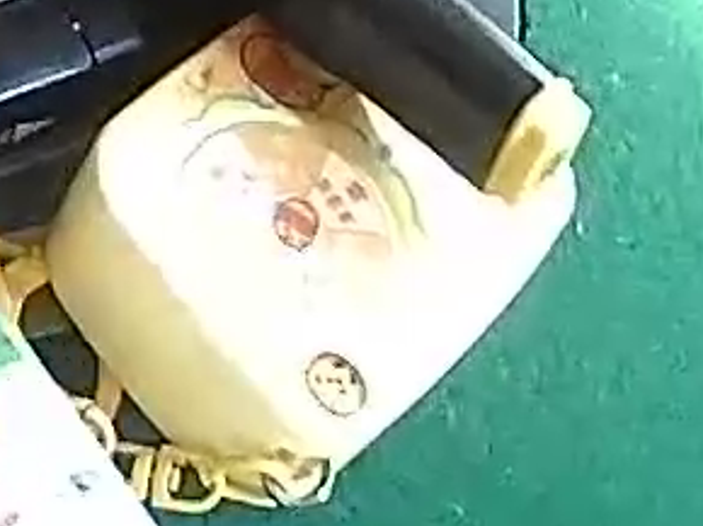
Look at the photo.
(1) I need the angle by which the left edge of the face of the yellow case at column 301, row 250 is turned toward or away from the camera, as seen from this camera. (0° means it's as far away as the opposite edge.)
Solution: toward by 27°
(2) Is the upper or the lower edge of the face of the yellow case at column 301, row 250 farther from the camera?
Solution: upper
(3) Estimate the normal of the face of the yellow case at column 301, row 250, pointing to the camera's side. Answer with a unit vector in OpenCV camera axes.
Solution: (0.43, -0.49, -0.76)
